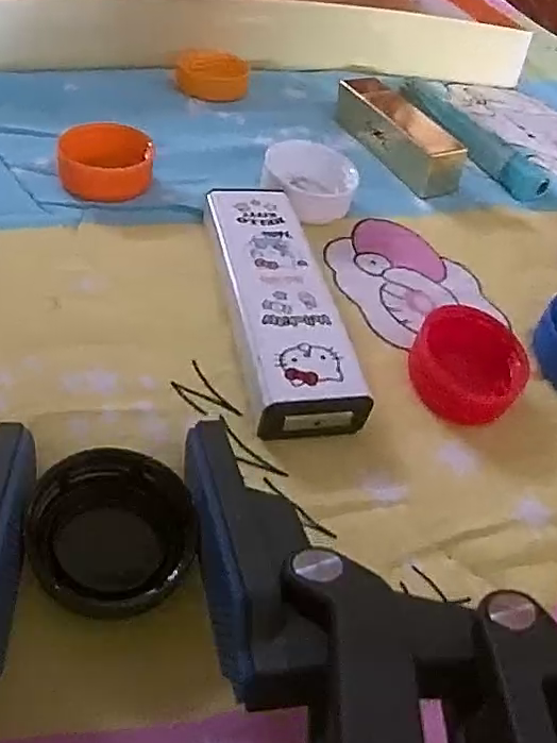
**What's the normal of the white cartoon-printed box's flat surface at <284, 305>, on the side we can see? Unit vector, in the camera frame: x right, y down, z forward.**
(0.21, -0.65, -0.73)

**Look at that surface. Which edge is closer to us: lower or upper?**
the lower edge

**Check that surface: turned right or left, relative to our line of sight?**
right

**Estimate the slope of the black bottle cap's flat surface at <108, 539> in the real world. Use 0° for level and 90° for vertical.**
24°

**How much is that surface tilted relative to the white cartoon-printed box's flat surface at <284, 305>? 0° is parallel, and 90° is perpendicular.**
25°

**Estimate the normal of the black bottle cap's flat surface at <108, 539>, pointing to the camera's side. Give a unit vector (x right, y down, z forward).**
(0.17, -0.28, -0.94)

